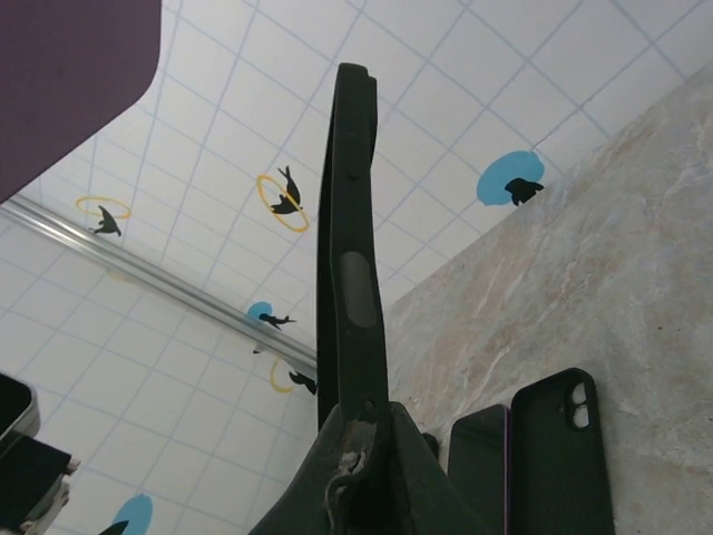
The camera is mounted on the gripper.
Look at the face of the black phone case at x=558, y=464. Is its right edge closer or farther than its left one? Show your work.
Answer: Normal (right, down, forward): (-0.82, -0.51, -0.26)
Result: Closer.
